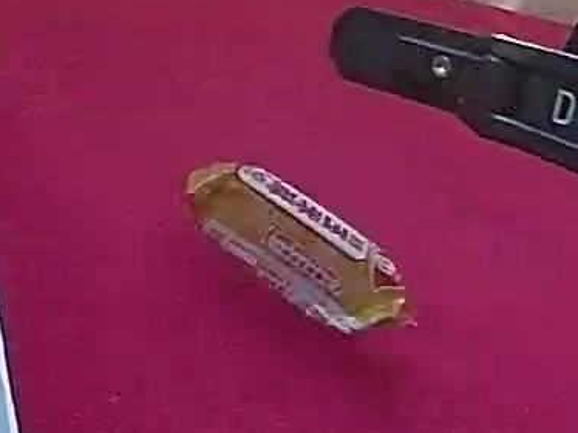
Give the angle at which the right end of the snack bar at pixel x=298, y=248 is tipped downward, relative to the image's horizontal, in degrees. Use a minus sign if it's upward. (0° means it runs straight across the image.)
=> 36
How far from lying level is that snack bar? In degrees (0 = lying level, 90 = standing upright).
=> 0 degrees
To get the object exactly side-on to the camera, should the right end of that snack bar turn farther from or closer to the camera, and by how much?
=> Turn it 5 degrees farther from the camera
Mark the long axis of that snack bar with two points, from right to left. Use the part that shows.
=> x=402, y=327 and x=190, y=172
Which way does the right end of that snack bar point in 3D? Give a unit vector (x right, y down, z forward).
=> x=0.82, y=0.56, z=-0.11
